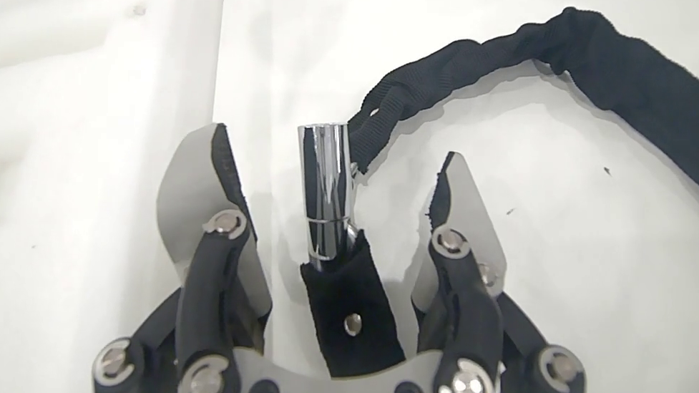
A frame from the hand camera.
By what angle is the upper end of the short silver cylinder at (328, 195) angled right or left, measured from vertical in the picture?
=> 2 deg left.
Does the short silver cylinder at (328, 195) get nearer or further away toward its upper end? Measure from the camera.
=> Nearer.
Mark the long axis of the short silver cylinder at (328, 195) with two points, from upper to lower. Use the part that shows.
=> (326, 124) and (331, 269)
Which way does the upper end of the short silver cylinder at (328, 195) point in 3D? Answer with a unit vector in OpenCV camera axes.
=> (-0.02, -0.97, -0.22)
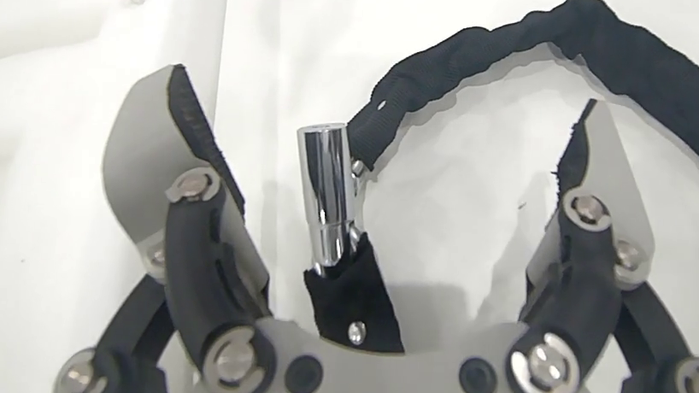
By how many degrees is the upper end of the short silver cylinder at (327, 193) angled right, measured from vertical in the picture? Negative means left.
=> -8
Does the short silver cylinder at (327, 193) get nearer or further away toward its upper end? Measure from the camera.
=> Nearer.
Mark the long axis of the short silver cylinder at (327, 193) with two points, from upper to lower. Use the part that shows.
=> (317, 125) and (338, 266)
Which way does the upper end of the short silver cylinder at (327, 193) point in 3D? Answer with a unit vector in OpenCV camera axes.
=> (-0.15, -0.95, -0.29)
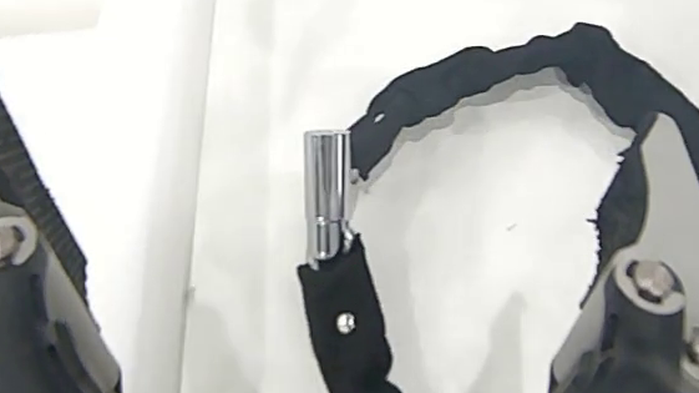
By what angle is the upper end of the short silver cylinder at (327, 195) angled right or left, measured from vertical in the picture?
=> 1 deg left.
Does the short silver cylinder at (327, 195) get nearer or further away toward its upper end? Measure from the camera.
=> Nearer.
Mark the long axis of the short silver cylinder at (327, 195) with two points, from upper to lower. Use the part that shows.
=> (325, 129) and (329, 264)
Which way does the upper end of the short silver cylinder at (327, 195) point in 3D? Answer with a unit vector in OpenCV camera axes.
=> (-0.02, -0.99, -0.15)
